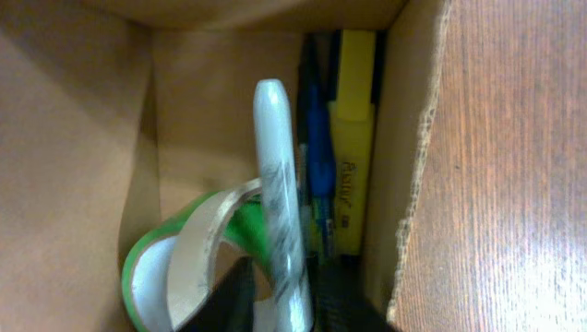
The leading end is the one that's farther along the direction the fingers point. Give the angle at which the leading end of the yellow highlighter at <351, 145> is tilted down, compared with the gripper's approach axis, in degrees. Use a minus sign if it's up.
-71
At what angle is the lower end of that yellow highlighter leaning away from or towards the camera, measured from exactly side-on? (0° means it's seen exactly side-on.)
away by 3 degrees
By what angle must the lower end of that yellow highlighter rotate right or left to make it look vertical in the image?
turn it right by 1 degree
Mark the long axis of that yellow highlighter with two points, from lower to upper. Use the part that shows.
<349, 254> and <354, 30>
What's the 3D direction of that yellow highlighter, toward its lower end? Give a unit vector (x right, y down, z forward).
x=0.00, y=0.99, z=0.12
